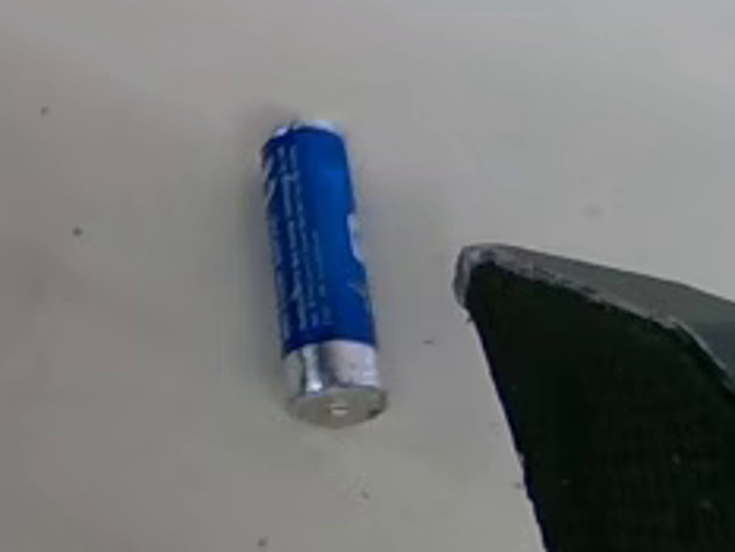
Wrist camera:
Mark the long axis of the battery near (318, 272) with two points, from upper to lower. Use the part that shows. (296, 122) and (341, 425)
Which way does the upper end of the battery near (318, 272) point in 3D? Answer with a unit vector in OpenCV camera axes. [-0.13, -0.86, 0.49]
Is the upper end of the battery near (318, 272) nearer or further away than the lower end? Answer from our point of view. further away
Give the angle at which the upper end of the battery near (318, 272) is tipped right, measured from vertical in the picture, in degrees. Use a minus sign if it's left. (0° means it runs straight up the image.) -8
